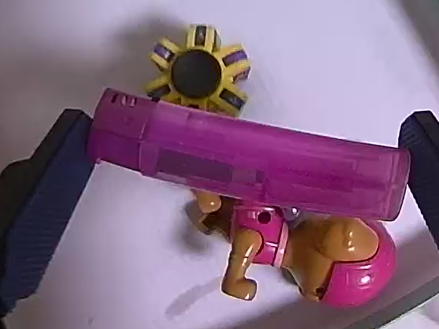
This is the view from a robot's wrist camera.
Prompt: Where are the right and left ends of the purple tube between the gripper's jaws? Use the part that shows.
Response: <405, 189> and <91, 121>

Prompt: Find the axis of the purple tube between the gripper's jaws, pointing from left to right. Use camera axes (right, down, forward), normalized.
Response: x=0.97, y=0.23, z=-0.09

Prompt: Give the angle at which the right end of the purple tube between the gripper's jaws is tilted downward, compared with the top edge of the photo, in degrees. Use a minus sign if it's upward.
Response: 12

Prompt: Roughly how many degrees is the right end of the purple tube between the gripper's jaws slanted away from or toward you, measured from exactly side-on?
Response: toward by 2 degrees

